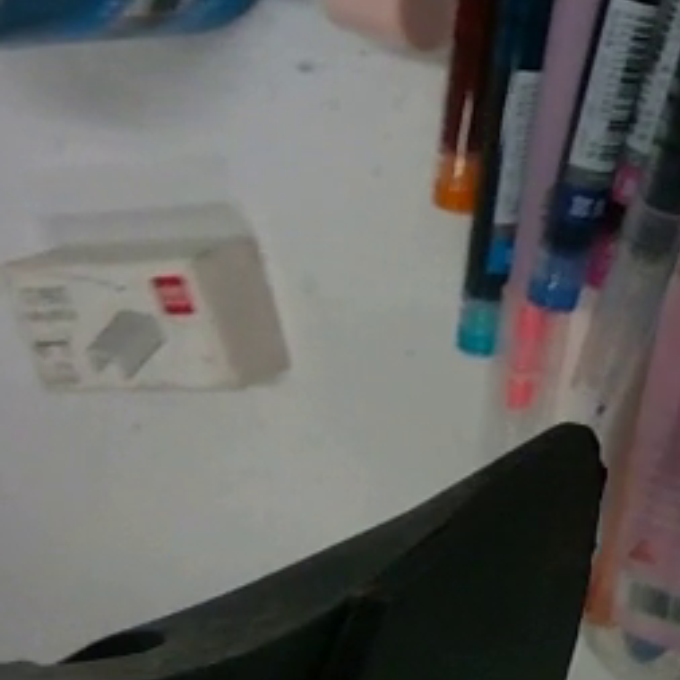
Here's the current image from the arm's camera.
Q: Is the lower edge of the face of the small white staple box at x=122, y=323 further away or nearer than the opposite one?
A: further away
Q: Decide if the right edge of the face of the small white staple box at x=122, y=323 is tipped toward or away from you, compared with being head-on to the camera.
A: toward me
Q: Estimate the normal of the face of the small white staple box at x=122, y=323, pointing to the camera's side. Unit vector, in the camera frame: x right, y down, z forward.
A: [-0.62, 0.34, -0.71]
